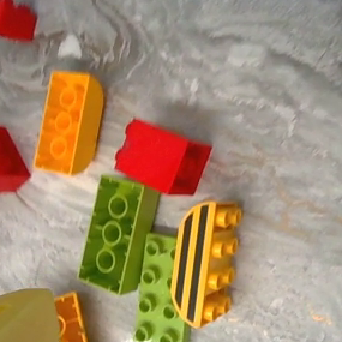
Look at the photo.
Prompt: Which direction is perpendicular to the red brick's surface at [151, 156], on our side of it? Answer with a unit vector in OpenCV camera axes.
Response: (-0.47, -0.07, -0.88)

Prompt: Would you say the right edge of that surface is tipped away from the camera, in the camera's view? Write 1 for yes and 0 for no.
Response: 0

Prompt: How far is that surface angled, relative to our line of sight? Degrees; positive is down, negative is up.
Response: -6

